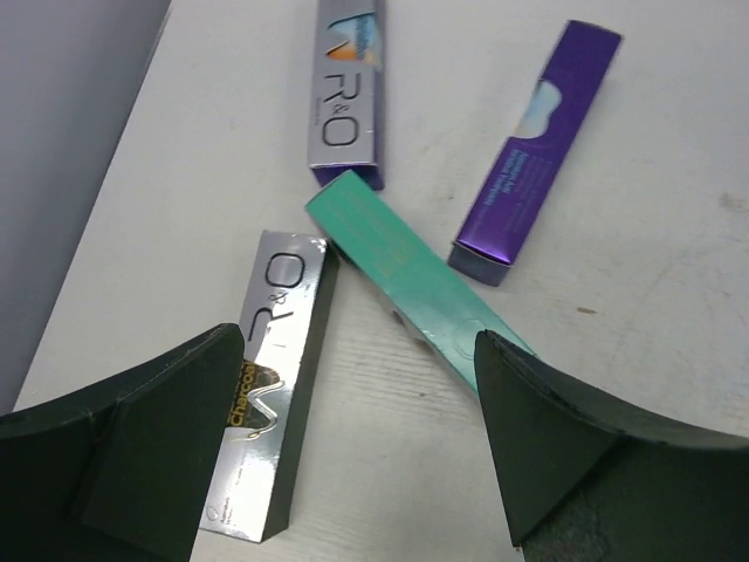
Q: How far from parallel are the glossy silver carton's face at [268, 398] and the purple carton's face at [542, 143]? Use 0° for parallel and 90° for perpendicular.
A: 0°.
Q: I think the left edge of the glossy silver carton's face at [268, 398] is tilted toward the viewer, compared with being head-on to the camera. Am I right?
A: No.
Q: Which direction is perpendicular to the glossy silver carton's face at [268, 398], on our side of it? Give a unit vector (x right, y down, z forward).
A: x=-0.11, y=-0.27, z=-0.96
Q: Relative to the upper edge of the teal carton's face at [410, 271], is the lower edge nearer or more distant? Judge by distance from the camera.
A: Nearer.
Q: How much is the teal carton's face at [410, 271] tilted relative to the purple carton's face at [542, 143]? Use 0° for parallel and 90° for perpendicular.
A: 2°.
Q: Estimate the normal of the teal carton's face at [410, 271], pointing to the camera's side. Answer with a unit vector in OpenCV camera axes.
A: x=-0.14, y=-0.27, z=-0.95
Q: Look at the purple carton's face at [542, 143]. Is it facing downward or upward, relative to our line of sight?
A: Up.
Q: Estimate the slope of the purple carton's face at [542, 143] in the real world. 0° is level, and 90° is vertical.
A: 1°.
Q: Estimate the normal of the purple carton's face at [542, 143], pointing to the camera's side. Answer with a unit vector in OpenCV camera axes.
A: x=-0.10, y=-0.27, z=-0.96
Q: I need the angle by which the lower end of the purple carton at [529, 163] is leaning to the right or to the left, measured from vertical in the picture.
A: Left by 26°.
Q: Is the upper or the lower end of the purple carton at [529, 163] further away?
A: Upper.
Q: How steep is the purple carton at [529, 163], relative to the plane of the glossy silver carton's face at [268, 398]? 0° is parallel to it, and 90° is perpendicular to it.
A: 0°.
